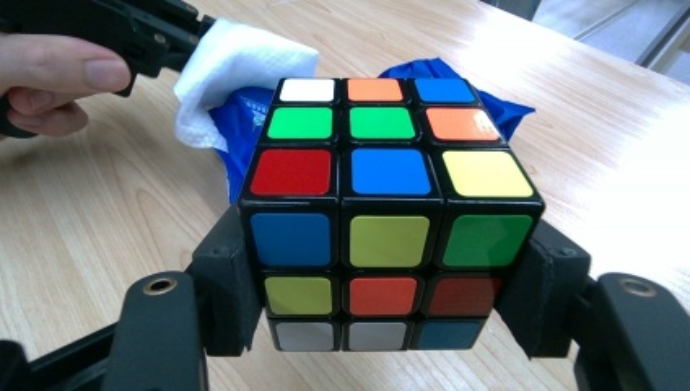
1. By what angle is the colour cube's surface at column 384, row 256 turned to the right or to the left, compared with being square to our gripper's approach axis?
1° right
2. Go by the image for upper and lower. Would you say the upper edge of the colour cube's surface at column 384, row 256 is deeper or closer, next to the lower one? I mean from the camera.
Closer
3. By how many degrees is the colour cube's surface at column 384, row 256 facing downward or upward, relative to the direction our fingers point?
19° down
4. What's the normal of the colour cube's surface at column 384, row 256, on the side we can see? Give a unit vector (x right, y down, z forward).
(0.02, 0.59, -0.81)
